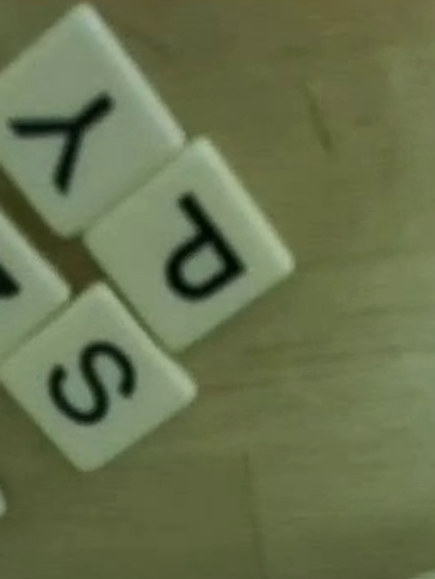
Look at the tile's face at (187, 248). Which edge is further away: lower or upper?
lower
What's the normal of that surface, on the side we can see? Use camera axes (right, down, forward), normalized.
x=-0.08, y=0.26, z=-0.96
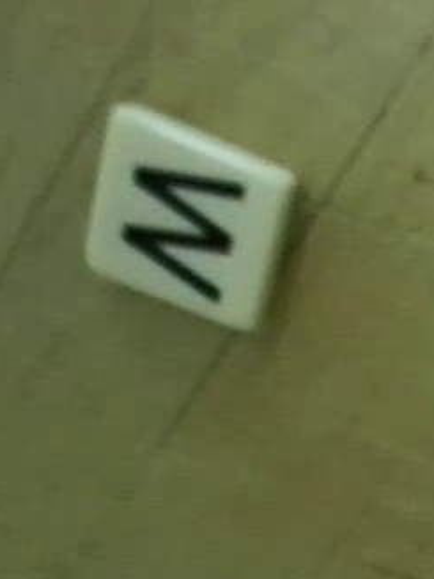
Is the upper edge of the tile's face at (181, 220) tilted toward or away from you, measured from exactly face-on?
toward
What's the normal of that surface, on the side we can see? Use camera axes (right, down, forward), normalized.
x=-0.41, y=0.20, z=-0.89
